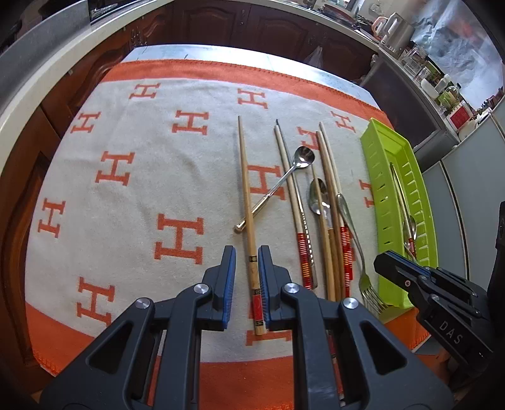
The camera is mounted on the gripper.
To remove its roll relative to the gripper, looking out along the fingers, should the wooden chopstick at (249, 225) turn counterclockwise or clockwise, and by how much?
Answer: Turn it clockwise by 6°
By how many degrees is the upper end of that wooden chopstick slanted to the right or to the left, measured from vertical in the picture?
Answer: To the left by 5°
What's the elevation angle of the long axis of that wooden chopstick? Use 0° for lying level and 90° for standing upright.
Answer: 0°
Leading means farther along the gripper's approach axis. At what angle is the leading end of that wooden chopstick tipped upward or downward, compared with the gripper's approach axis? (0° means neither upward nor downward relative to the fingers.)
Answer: Upward by 51°
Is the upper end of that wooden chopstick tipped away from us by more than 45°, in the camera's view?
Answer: Nope
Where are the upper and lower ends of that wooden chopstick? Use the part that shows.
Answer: (239, 115) and (259, 335)
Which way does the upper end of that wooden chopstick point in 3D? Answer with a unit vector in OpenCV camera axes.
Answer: (-0.09, -0.93, 0.36)
